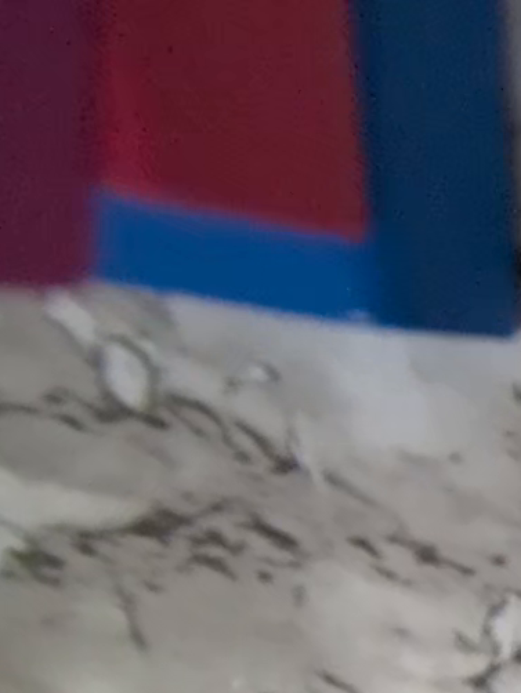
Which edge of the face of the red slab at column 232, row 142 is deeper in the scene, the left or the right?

Right

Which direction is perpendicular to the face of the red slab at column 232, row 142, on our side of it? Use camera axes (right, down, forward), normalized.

x=0.62, y=0.07, z=-0.78

